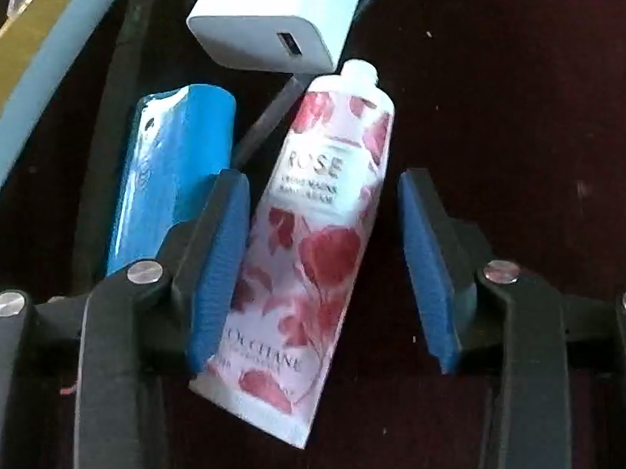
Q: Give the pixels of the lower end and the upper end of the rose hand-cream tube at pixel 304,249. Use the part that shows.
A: 244,432 and 361,61
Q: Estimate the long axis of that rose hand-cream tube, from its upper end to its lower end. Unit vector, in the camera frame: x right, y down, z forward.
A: (-0.29, 0.96, 0.03)
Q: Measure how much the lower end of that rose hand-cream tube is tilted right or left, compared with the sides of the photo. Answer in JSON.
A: {"direction": "left", "degrees": 17}
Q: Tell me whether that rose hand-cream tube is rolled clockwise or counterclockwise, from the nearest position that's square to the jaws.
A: clockwise
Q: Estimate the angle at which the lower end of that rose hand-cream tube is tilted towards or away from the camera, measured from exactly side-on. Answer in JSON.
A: {"direction": "away", "degrees": 5}
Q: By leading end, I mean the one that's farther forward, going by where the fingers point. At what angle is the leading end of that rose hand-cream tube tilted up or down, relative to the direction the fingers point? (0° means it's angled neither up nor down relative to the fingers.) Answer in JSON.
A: {"direction": "up", "degrees": 56}
